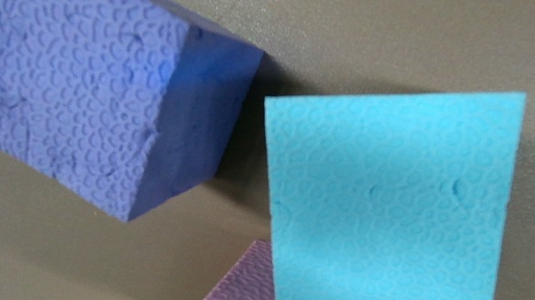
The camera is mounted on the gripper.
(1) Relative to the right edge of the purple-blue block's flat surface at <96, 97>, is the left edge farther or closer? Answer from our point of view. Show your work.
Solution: Normal (right, down, forward): [-0.29, 0.11, -0.95]
Result: Farther.
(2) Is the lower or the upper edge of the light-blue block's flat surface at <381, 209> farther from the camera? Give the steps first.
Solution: Normal (right, down, forward): [-0.26, 0.12, -0.96]
Result: The lower edge.
